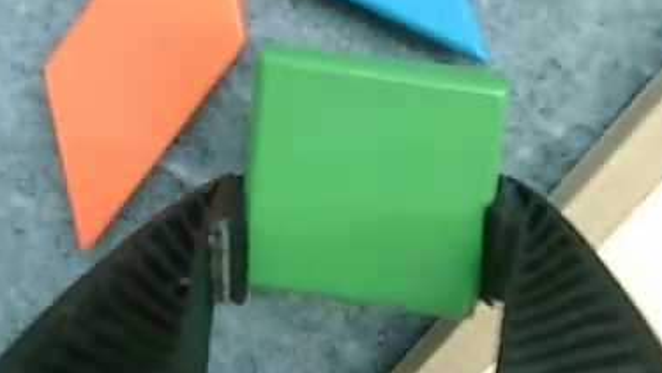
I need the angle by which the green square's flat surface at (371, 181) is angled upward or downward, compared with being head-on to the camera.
17 deg down
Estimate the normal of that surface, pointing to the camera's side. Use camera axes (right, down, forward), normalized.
x=-0.10, y=0.31, z=-0.95
